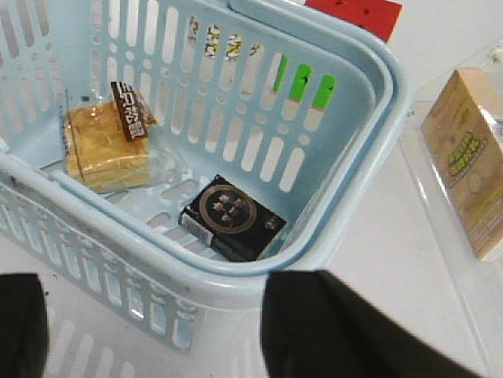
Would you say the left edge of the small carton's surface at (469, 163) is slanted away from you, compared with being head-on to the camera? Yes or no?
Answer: yes
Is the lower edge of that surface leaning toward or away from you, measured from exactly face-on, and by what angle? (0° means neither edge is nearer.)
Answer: toward by 3 deg
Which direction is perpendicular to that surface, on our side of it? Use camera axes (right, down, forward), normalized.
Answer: x=-0.97, y=-0.02, z=-0.24
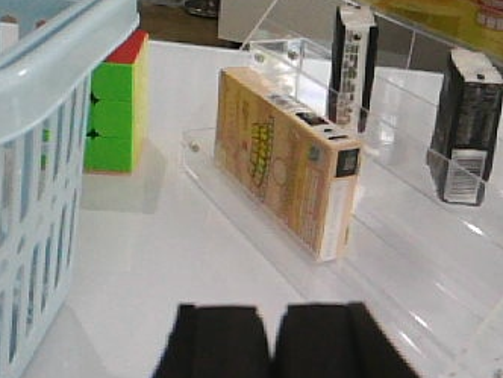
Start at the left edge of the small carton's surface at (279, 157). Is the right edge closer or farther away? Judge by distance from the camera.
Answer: closer
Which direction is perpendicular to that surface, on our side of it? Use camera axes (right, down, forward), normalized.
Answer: x=-0.87, y=0.13, z=-0.47
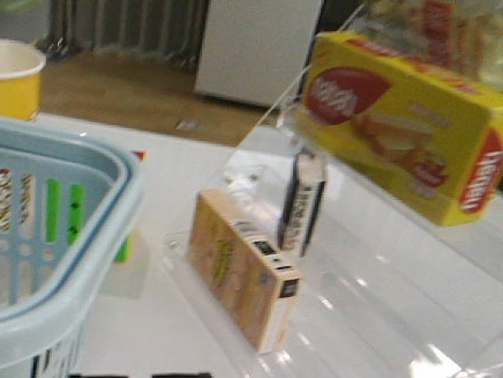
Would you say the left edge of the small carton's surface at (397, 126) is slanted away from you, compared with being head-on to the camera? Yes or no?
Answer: yes
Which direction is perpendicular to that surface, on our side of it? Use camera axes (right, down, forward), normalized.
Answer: x=-0.84, y=0.09, z=-0.54
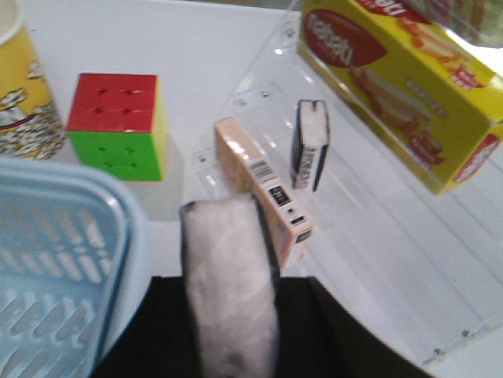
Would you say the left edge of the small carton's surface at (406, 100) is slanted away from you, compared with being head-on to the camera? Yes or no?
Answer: yes
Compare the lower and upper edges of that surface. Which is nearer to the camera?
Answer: upper
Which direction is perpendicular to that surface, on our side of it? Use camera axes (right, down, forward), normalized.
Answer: x=-0.85, y=0.42, z=-0.31
